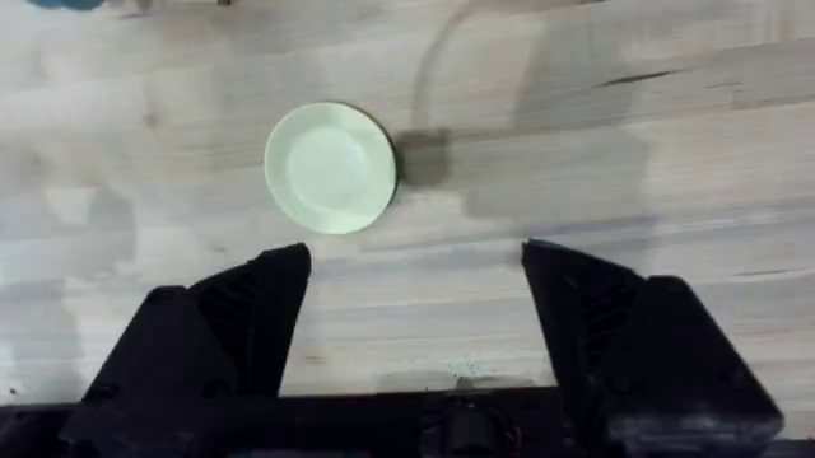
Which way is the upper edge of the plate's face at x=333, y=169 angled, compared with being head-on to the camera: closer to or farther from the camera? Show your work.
Normal (right, down, forward): (-0.15, 0.32, -0.94)
Result: closer

